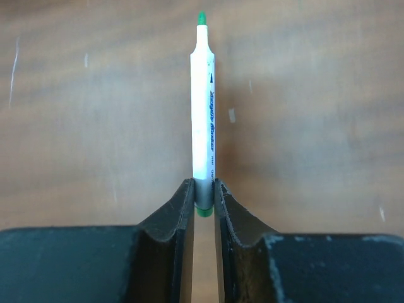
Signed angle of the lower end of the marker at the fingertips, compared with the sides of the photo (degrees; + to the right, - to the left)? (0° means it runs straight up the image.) 1
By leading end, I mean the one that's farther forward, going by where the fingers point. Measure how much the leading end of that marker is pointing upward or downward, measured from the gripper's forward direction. 50 deg upward
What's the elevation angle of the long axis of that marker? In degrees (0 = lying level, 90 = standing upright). 4 deg
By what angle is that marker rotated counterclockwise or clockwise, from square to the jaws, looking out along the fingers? 1 deg counterclockwise
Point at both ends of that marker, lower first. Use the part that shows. column 205, row 216 and column 201, row 11
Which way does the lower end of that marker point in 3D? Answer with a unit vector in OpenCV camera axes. x=0.02, y=0.99, z=0.16
